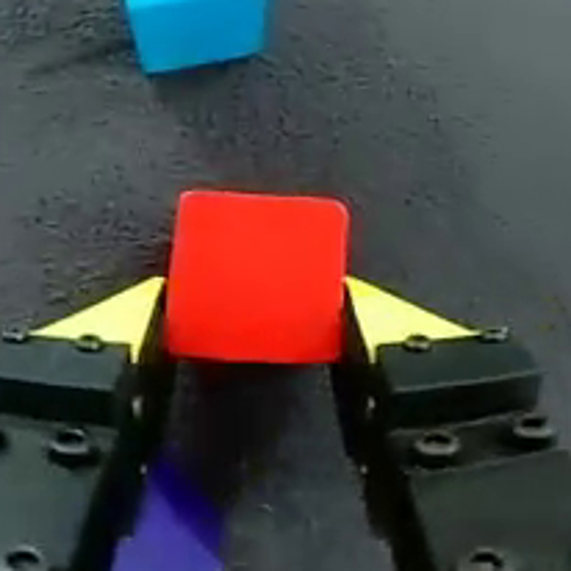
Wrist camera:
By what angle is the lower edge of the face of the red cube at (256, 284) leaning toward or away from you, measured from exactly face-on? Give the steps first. Normal (right, down, forward): x=0.10, y=-0.12, z=-0.99
Result: 7° toward me
